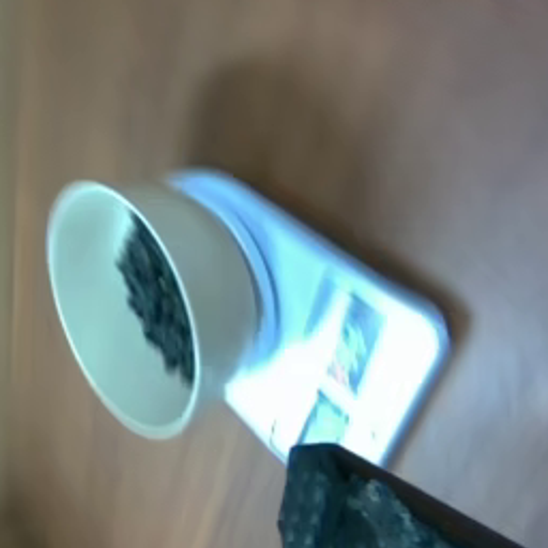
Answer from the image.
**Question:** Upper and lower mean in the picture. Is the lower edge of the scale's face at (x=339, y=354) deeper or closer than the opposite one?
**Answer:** Deeper

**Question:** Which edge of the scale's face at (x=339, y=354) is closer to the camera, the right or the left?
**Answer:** The right edge

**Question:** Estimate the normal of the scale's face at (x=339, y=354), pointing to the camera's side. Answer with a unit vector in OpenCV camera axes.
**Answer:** x=-0.64, y=0.32, z=-0.70

